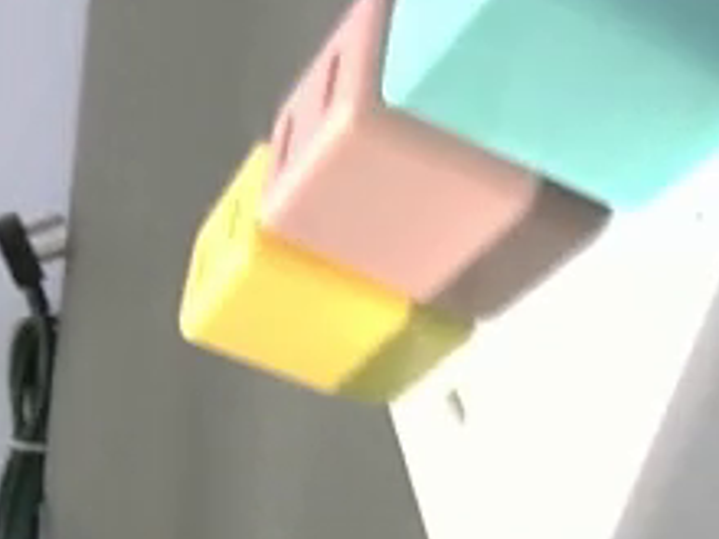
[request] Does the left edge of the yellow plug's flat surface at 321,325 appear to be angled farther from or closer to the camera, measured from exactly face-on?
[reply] Farther.
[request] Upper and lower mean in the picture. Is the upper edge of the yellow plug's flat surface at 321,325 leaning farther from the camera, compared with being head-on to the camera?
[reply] Nope.
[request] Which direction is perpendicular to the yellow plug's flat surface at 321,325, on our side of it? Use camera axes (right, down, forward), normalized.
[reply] (-0.21, 0.79, -0.57)
